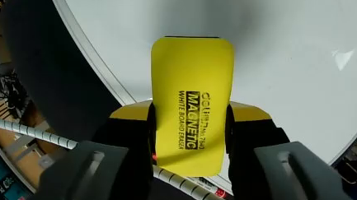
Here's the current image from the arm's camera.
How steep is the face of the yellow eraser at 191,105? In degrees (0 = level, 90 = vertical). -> 5°
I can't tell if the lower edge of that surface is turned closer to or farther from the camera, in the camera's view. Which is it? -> farther
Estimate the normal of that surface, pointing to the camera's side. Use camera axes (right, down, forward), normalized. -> [-0.06, 0.33, -0.94]
